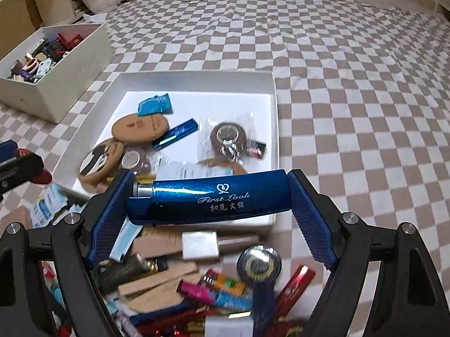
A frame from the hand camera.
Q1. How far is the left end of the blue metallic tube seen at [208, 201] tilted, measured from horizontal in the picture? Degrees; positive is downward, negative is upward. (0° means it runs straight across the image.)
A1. 5

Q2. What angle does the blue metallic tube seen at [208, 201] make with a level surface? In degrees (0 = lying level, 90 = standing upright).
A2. 7°

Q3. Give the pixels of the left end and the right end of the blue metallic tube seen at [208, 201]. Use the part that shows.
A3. [126, 205] and [289, 189]

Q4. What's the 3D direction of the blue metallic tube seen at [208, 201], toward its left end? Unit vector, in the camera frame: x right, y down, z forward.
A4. x=-0.99, y=0.10, z=-0.13

